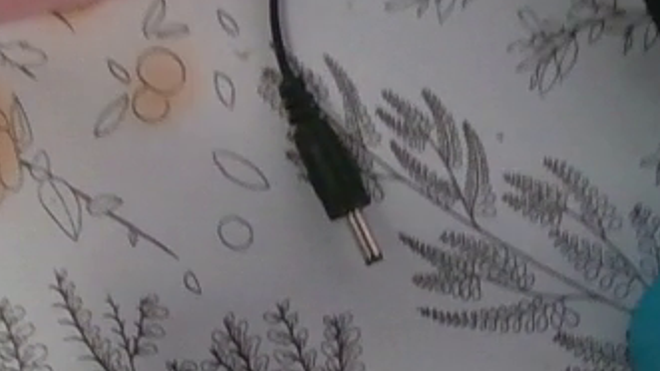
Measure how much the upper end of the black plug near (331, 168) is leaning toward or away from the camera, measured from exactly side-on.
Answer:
toward by 1 degree
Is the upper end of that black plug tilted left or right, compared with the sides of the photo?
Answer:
left
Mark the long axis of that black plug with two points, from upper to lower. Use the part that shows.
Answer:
(284, 75) and (377, 261)
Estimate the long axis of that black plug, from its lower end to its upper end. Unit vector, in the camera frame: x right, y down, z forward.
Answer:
[-0.45, -0.89, -0.03]
